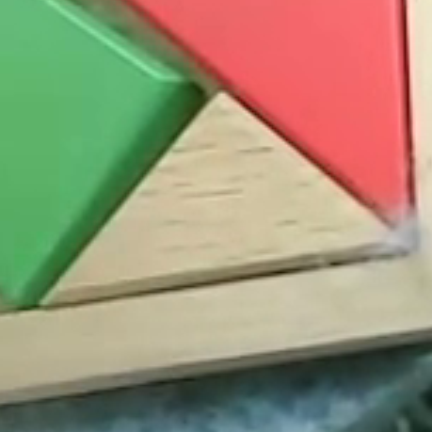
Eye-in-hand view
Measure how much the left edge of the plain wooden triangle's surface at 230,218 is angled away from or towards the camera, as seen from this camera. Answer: Away by 29°.
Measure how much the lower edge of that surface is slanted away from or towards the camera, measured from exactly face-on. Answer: Towards by 13°.
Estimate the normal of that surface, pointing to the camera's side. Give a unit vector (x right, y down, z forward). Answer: [-0.49, -0.20, -0.85]
